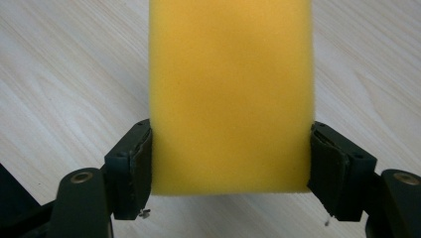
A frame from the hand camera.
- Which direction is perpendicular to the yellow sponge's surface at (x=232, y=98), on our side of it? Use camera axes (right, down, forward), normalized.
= x=-0.02, y=0.03, z=-1.00
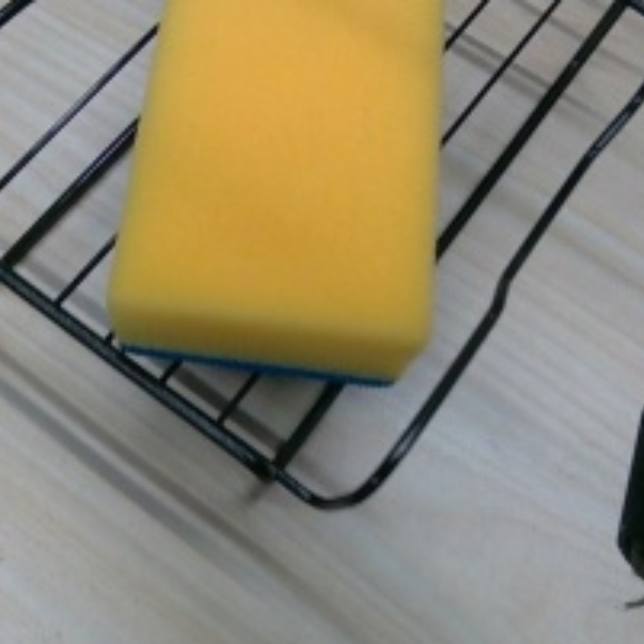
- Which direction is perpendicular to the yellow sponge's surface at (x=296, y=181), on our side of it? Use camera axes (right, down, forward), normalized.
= x=0.15, y=-0.36, z=-0.92
